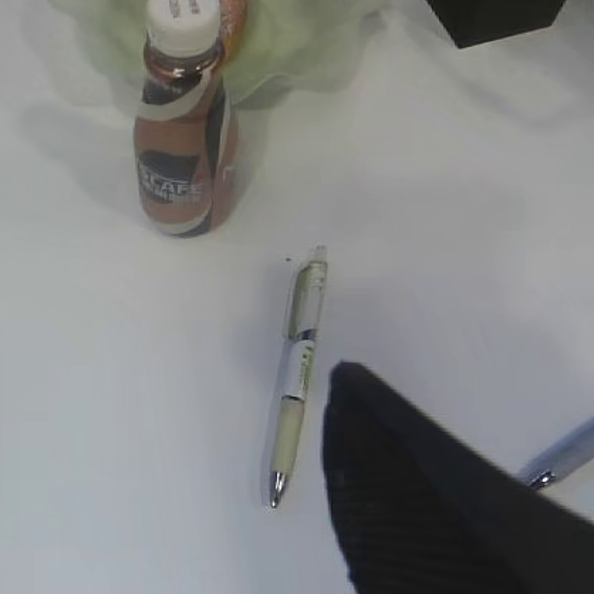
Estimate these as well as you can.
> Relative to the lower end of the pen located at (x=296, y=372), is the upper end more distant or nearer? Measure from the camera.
more distant
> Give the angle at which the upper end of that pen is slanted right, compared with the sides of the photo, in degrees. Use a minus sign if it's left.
8
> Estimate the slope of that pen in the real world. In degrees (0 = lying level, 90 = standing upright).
1 degree
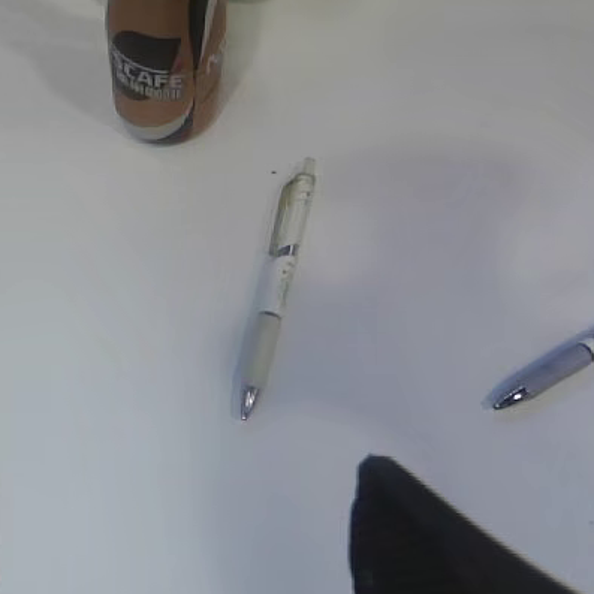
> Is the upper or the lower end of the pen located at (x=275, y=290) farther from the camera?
upper
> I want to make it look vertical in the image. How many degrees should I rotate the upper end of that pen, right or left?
turn it 13 degrees left
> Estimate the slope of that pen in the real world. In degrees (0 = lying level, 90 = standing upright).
1 degree
